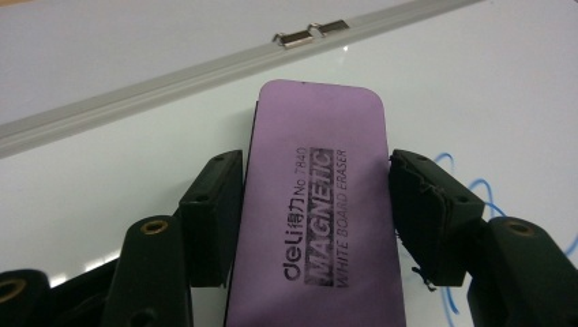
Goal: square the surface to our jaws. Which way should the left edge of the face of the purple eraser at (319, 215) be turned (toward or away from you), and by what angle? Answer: Turn it away from me by 3°
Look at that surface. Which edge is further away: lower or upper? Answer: Upper
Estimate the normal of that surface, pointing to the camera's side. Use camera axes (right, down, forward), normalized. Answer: x=0.05, y=-0.37, z=-0.93
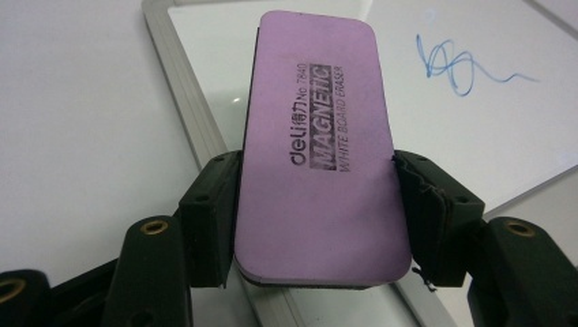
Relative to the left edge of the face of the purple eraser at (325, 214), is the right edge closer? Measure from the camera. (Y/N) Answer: N
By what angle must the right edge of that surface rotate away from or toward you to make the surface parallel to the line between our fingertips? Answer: Turn it toward me by 5°
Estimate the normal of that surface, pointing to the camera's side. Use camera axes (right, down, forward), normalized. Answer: x=0.09, y=-0.24, z=-0.97
